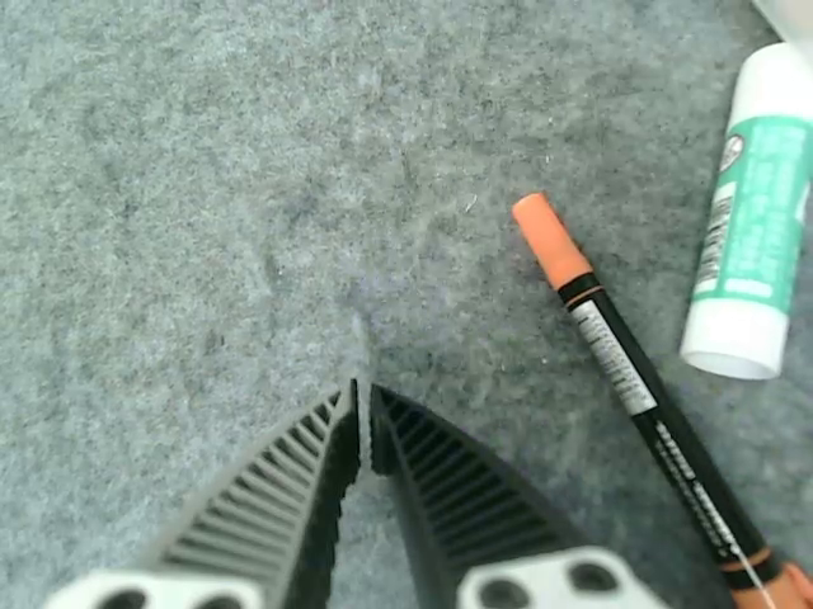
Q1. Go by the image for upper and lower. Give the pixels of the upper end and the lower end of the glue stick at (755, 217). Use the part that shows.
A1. (782, 43) and (728, 376)

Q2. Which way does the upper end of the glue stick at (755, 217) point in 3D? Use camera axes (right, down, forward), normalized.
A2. x=0.26, y=-0.95, z=0.17

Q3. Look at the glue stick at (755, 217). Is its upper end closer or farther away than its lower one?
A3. Farther away.

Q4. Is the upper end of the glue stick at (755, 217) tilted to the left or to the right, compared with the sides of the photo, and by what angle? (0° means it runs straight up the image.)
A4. 9° right.

